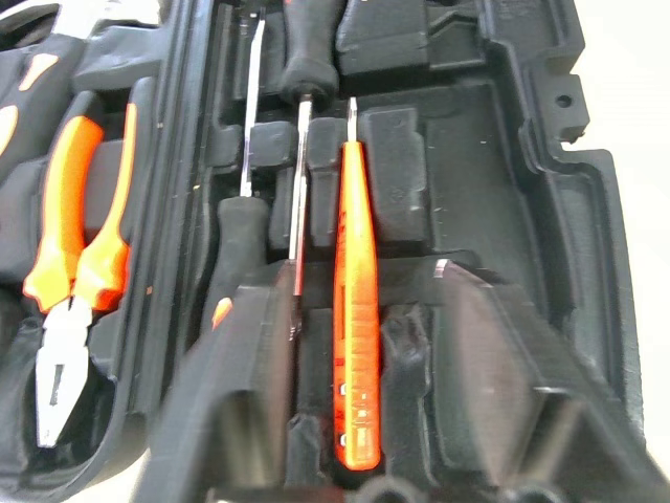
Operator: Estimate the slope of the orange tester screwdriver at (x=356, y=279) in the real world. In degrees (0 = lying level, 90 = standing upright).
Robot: 2°
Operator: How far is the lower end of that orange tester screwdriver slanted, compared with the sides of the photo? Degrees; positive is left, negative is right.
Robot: -1
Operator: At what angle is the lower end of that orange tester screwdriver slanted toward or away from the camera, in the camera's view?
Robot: toward the camera by 16°
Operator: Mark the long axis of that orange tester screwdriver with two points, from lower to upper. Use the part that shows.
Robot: (x=359, y=469) and (x=352, y=98)
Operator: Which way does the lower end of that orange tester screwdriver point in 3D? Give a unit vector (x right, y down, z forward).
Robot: [0.00, 0.96, -0.29]
